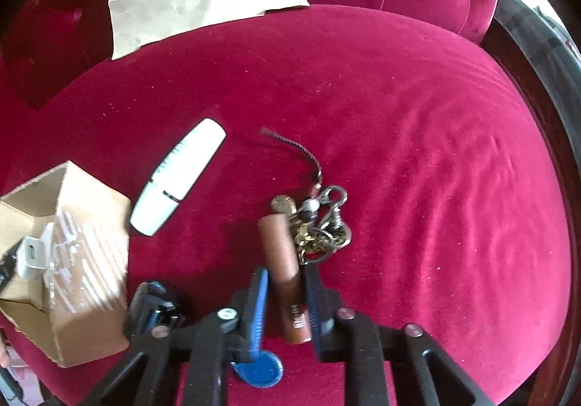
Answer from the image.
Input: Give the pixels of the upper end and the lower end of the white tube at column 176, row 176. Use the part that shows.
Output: column 218, row 124 and column 139, row 231
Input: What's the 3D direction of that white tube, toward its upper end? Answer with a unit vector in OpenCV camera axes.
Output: x=0.56, y=-0.80, z=0.21
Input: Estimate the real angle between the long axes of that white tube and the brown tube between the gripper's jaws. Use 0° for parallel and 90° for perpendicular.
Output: 47 degrees
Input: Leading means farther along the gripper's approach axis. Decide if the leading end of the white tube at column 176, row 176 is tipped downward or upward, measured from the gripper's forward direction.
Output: Up
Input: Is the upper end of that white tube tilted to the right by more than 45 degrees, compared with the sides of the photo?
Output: No
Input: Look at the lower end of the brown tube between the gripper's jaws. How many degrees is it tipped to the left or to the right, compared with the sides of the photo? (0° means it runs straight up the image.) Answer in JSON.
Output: {"direction": "right", "degrees": 13}
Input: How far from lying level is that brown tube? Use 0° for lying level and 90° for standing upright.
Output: 2 degrees
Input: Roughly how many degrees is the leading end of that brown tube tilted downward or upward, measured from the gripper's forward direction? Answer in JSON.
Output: {"direction": "up", "degrees": 63}
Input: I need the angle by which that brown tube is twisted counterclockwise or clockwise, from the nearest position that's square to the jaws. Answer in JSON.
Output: {"direction": "CCW", "degrees": 15}
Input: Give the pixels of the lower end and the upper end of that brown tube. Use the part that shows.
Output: column 301, row 343 and column 271, row 214
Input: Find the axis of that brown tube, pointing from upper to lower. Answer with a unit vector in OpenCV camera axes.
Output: x=0.23, y=0.94, z=-0.23
